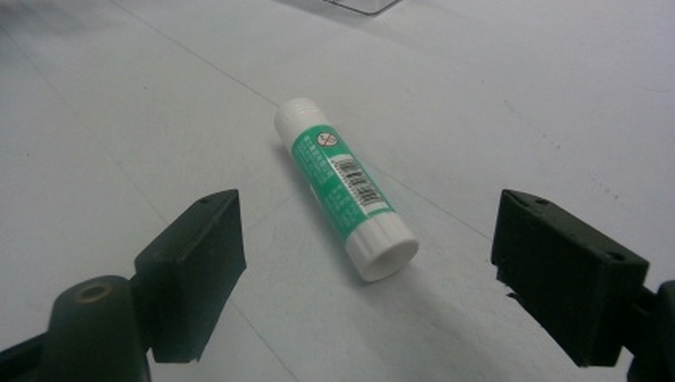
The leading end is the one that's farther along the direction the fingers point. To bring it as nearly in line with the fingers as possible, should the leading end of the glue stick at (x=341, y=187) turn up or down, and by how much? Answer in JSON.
{"turn": "down", "degrees": 33}
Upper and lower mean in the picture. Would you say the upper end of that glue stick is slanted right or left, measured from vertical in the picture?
left
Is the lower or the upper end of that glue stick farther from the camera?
the upper end
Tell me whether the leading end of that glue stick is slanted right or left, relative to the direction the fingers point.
left
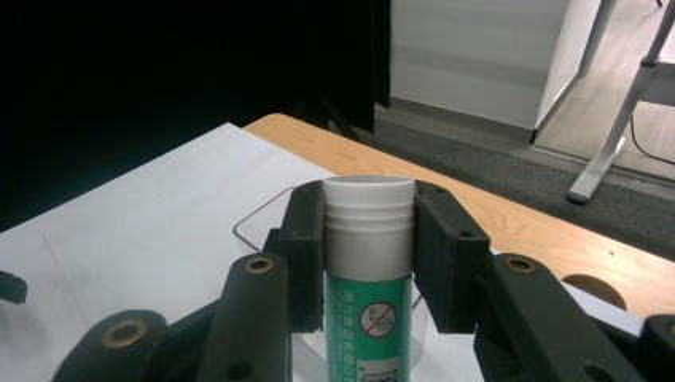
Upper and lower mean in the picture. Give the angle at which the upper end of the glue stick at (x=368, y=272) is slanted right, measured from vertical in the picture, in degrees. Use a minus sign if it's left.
-1
